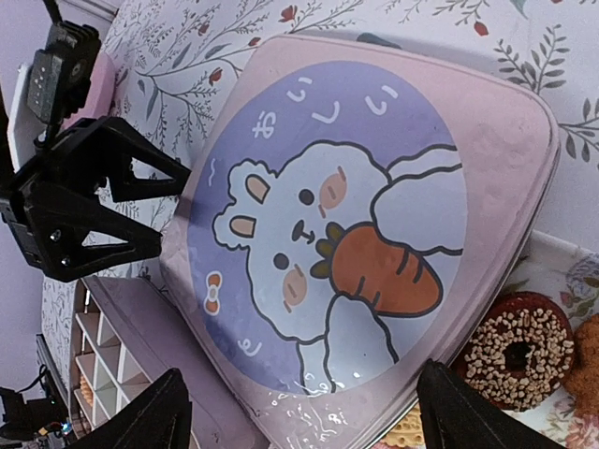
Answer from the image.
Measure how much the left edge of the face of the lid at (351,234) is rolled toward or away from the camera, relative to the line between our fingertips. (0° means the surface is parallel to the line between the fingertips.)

36 degrees away from the camera.

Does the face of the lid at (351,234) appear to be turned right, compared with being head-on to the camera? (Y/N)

N

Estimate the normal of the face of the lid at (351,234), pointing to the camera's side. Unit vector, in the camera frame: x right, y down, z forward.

[-0.60, -0.17, -0.78]

